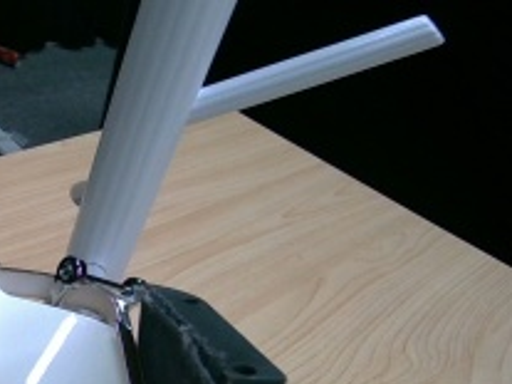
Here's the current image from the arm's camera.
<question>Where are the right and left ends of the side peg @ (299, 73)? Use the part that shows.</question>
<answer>(442, 25) and (186, 110)</answer>
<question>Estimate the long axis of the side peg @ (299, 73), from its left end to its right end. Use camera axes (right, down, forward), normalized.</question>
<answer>x=0.97, y=-0.21, z=-0.11</answer>
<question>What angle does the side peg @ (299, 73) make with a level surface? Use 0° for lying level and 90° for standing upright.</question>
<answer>36 degrees</answer>
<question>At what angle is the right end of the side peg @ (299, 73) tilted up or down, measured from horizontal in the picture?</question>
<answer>Up by 18 degrees</answer>
